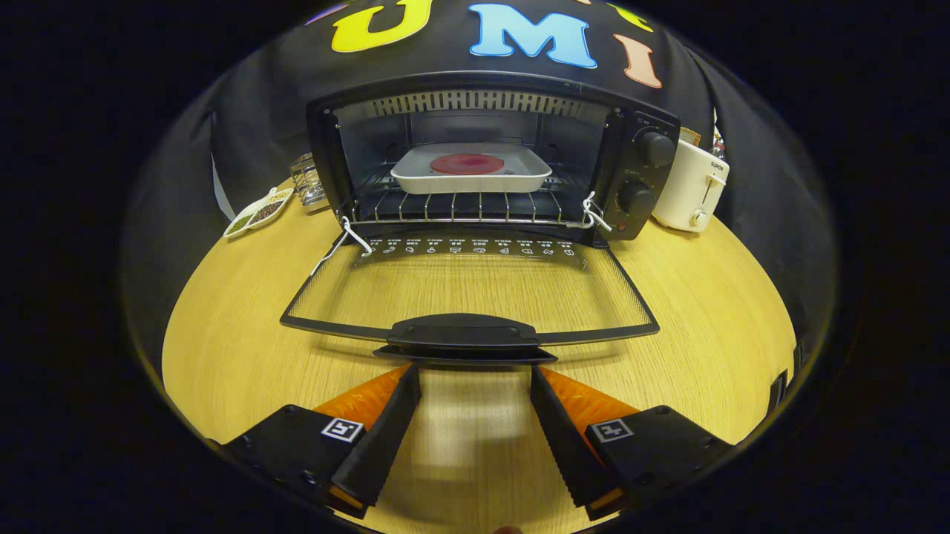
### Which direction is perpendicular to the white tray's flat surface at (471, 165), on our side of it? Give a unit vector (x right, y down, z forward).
[0.03, -0.64, -0.76]

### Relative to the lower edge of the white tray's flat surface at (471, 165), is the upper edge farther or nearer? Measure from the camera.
Farther

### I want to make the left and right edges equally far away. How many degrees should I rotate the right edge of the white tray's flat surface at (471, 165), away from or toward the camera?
Turn it toward the camera by 4 deg

